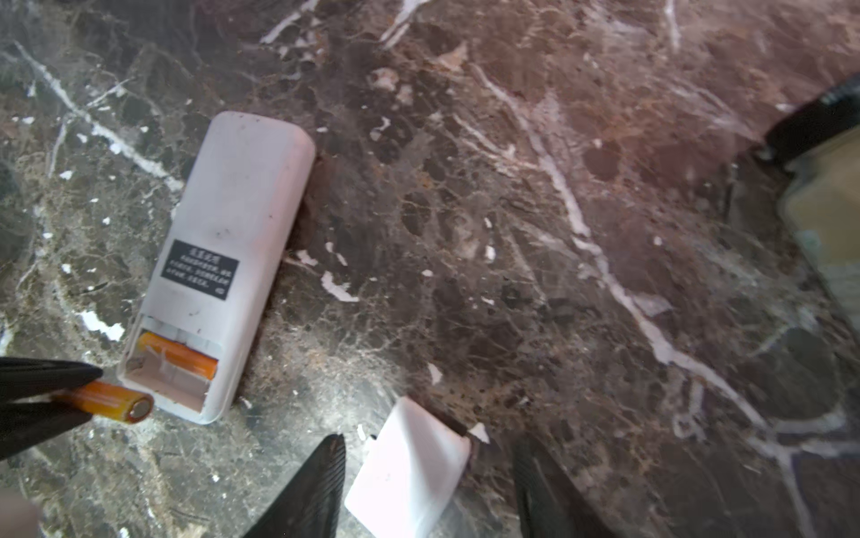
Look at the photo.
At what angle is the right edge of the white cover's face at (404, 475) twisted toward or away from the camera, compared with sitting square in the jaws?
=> toward the camera by 13 degrees
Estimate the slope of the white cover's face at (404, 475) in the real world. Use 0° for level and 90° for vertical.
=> 4 degrees
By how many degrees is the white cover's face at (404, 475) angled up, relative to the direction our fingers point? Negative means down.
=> 38
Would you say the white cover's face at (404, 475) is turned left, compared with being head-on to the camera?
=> yes
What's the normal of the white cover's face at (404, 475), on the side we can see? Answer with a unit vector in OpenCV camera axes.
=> [-0.20, -0.22, -0.96]
